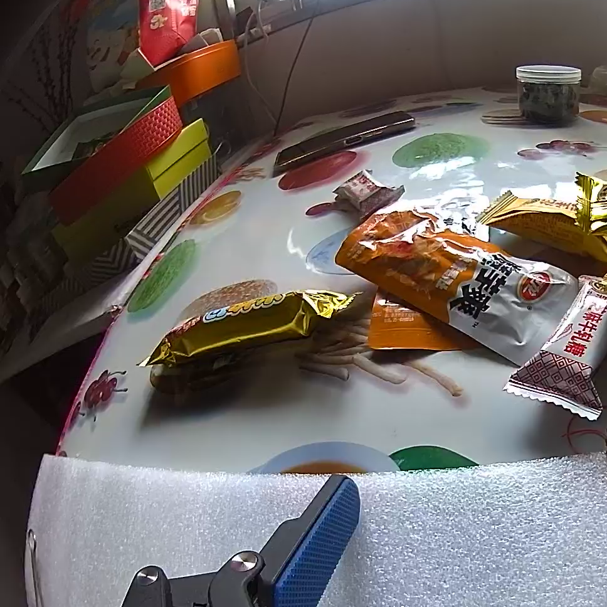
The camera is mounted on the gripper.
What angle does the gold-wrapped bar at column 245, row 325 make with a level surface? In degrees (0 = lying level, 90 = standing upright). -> 0 degrees
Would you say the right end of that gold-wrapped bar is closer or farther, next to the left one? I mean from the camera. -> Closer
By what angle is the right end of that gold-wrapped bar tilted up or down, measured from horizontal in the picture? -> Up by 15 degrees
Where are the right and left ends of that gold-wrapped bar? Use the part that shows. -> column 357, row 300 and column 138, row 358
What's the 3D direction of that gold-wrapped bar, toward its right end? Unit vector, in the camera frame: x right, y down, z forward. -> x=0.89, y=-0.18, z=-0.42
